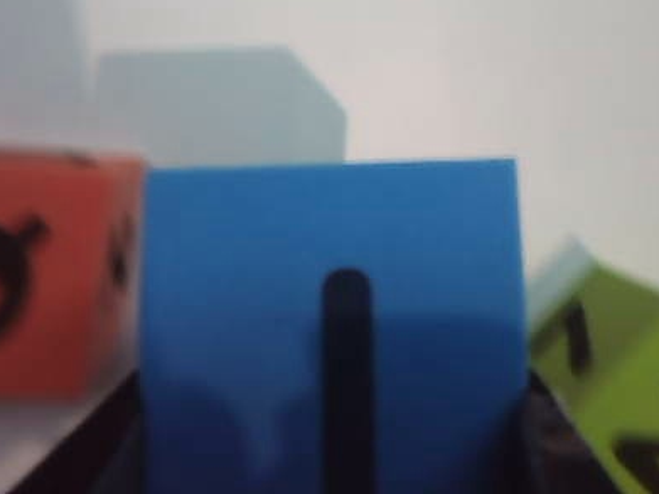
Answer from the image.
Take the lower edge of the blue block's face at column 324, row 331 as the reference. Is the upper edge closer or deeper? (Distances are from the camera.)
Closer.

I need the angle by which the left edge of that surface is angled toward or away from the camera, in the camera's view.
4° away.

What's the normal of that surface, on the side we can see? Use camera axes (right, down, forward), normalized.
x=-0.06, y=0.08, z=-1.00

